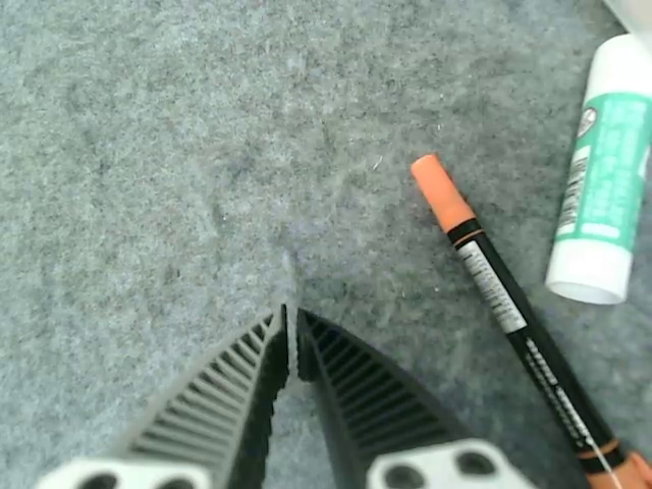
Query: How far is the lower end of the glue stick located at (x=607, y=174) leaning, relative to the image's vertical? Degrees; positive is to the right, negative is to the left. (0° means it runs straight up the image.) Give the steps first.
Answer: Ends: lower (x=584, y=301); upper (x=631, y=35)
Result: -10
